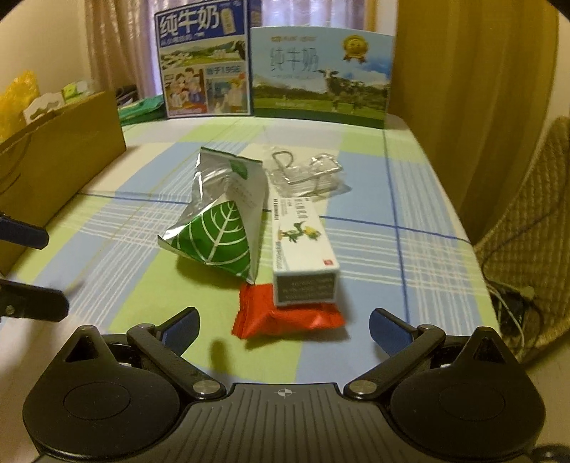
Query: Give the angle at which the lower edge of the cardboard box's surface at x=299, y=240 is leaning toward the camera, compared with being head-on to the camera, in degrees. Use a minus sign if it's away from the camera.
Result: 61
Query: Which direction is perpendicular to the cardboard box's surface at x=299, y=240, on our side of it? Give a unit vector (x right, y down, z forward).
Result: [-0.06, -0.89, -0.45]
